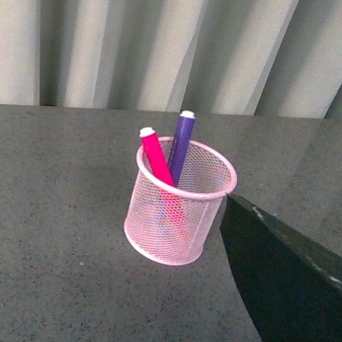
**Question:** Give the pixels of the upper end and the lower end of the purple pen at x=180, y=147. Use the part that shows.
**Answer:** x=188, y=110 and x=171, y=184

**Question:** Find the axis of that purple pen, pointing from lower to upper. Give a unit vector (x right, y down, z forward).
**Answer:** x=0.20, y=-0.88, z=-0.43

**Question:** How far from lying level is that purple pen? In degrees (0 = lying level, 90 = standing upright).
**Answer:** 82°.

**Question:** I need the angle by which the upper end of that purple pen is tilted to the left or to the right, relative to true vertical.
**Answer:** To the left by 3°.

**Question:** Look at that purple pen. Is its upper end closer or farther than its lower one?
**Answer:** Closer.

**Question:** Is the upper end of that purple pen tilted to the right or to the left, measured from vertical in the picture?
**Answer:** To the right.

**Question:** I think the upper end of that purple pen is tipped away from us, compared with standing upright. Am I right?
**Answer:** Yes.

